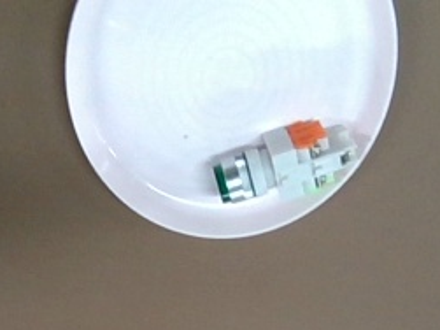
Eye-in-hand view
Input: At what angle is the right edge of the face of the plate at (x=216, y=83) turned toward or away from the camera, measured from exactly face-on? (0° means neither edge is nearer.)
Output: 7 deg away
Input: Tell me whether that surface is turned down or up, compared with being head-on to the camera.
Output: down
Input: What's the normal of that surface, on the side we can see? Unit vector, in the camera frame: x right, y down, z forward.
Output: (0.12, 0.35, -0.93)
